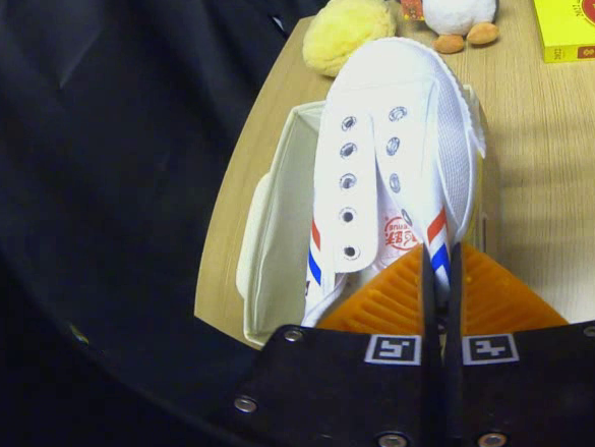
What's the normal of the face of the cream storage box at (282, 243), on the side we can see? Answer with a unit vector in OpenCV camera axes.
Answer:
[0.75, 0.03, -0.66]
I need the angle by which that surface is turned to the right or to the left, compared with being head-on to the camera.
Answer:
To the right by 46°.
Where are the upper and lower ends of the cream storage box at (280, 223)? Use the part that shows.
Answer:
(311, 97) and (269, 348)
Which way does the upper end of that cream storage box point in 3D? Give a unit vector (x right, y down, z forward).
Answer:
[0.17, -0.98, 0.14]
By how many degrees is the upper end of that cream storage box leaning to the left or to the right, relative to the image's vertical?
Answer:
To the right by 10°.
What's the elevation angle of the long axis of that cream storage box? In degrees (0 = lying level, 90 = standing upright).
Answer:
4°.
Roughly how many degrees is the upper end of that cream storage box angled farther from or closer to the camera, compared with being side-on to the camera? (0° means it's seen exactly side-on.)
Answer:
Farther from the camera by 9°.
